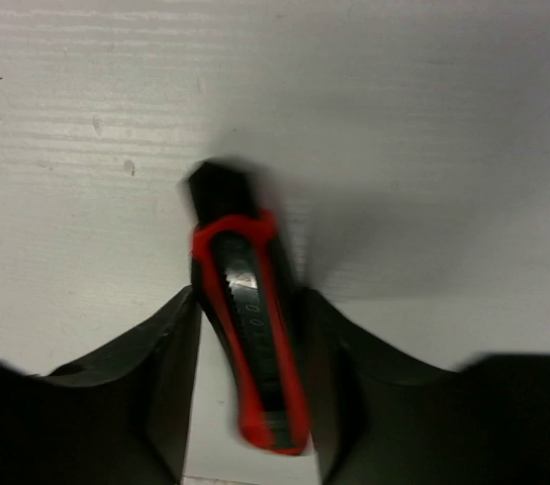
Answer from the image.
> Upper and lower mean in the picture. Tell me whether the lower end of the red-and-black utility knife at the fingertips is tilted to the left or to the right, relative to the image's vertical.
right
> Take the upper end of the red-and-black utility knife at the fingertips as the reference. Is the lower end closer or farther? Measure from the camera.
farther
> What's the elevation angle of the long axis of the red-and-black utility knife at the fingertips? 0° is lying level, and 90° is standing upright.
16°
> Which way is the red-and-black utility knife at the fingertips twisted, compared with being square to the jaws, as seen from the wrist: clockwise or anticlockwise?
anticlockwise
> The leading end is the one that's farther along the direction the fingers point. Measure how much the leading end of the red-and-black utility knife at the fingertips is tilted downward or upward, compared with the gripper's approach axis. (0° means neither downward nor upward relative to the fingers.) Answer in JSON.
{"direction": "up", "degrees": 61}
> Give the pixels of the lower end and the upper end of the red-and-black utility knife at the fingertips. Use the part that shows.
(284, 457) and (213, 158)
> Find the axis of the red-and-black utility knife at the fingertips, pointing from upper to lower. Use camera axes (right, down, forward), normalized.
(0.18, 0.92, 0.35)
